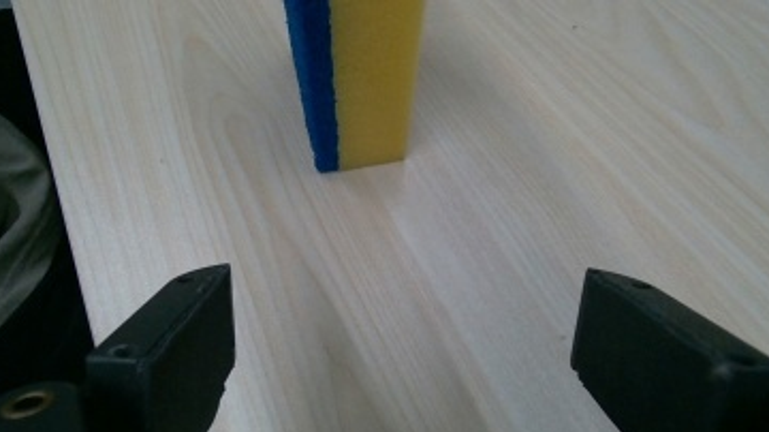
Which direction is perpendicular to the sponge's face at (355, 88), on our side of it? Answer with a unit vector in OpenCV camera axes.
[0.20, 0.79, -0.58]
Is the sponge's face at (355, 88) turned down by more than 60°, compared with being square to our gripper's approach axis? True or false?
False
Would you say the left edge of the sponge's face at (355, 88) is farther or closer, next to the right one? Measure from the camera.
Closer
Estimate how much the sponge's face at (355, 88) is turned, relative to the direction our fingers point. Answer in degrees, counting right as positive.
13
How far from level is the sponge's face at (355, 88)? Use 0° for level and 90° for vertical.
83°
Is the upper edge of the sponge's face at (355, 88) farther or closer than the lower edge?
Closer
